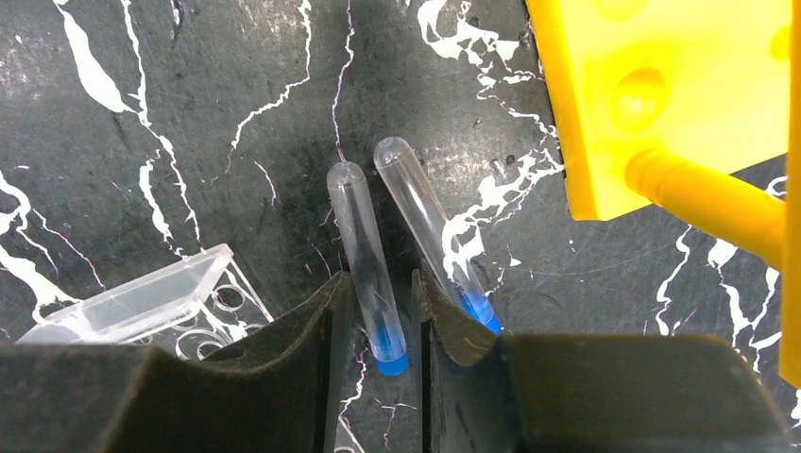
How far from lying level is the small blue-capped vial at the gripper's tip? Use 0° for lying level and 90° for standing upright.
2°.

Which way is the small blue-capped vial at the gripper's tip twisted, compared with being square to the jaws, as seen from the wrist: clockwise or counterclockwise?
CCW.

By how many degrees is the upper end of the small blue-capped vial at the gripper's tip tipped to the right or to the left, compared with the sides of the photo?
15° left.

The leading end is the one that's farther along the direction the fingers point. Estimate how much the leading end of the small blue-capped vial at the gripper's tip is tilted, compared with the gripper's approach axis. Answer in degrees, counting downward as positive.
-64

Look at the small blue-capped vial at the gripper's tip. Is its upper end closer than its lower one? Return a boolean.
True

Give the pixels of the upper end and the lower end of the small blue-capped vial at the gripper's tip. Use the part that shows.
(340, 162) and (396, 375)

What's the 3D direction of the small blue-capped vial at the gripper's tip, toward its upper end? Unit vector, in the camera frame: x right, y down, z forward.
x=-0.20, y=-0.90, z=-0.39

